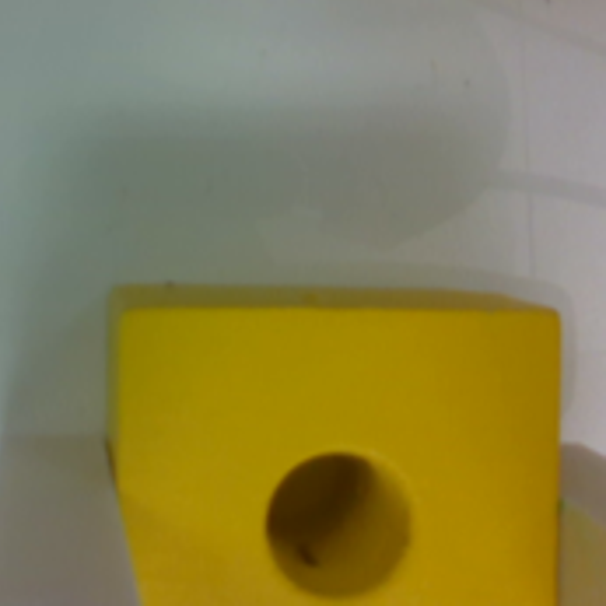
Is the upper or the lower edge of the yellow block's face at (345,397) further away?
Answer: Lower
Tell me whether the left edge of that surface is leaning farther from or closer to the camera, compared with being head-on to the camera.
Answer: Closer
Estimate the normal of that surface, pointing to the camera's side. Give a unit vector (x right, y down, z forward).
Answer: x=0.22, y=0.11, z=-0.97
